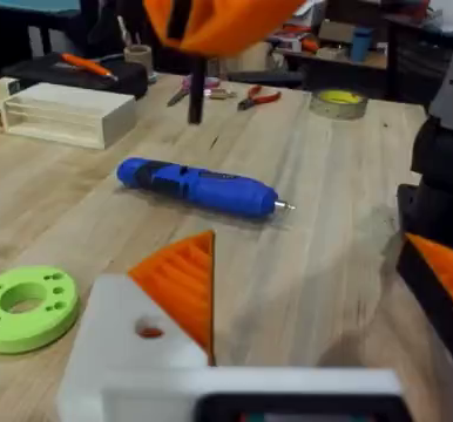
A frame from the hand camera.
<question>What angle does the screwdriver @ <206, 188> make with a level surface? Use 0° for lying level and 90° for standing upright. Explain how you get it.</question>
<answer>Ends: right <294, 210>; left <118, 166>
Axis, left to right (right, down, forward): (0.92, 0.24, -0.31)
Up: (0.06, -0.84, -0.54)
Result: 1 degree</answer>
